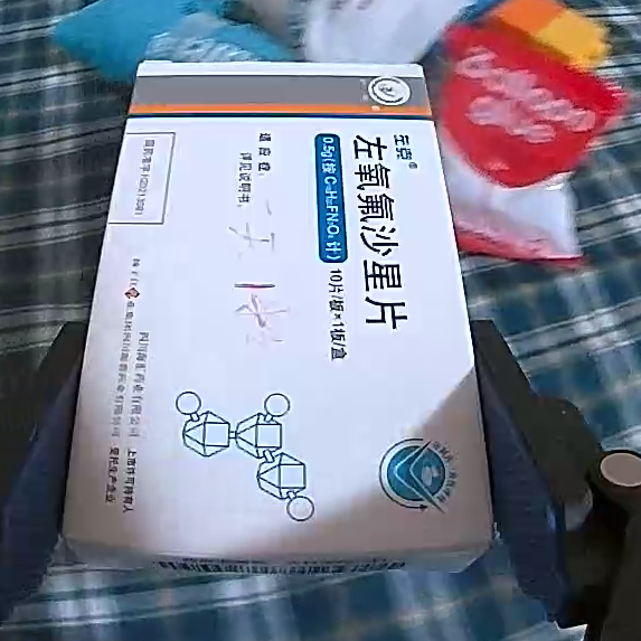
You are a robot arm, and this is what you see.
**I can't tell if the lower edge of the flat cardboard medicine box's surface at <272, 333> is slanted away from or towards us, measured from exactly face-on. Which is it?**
Towards.

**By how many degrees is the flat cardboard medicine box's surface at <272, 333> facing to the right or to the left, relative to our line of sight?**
1 degree right.

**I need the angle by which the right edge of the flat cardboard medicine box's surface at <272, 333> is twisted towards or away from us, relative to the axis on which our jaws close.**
1 degree away.

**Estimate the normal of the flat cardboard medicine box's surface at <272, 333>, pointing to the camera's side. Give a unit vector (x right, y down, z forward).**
[0.08, -0.44, -0.89]

